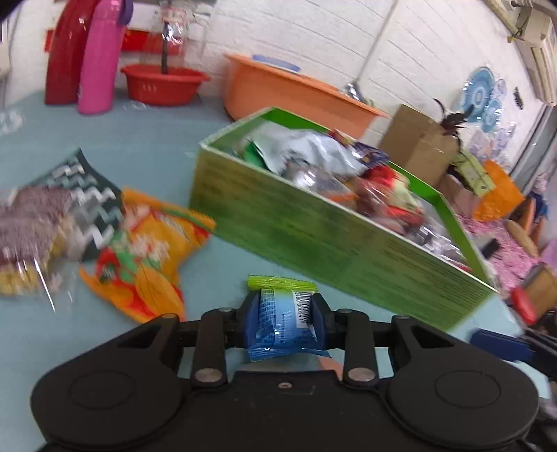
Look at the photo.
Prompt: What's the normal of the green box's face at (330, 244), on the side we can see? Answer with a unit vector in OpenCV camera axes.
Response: x=-0.24, y=0.56, z=-0.79

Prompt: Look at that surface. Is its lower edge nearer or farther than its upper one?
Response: farther

